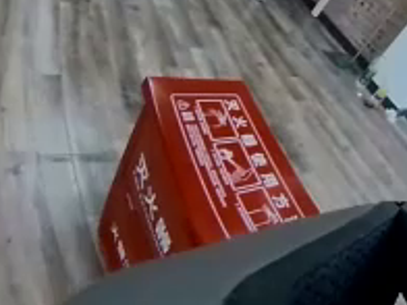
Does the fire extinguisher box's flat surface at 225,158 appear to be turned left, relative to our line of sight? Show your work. Normal (right, down, forward): (0.26, -0.57, -0.78)
Result: no
